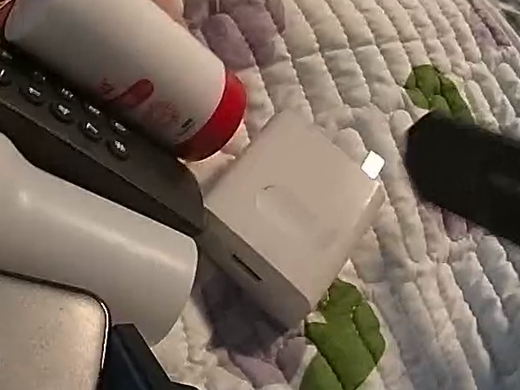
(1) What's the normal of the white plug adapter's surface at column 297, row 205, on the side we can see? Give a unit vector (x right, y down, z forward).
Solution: x=0.30, y=-0.44, z=-0.85
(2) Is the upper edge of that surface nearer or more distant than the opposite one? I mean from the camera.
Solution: more distant
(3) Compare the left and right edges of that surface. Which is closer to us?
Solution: left
